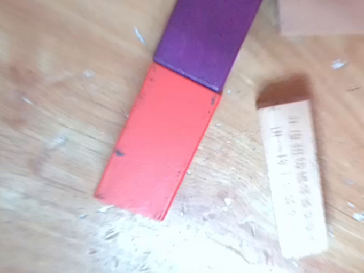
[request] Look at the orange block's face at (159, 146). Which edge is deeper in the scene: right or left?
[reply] left
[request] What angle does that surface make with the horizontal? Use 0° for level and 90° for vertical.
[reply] 1 degree
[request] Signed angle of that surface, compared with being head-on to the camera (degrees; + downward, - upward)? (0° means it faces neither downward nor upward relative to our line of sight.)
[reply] 15
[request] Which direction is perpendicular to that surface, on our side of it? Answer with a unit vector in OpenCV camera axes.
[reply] x=-0.14, y=0.23, z=-0.96
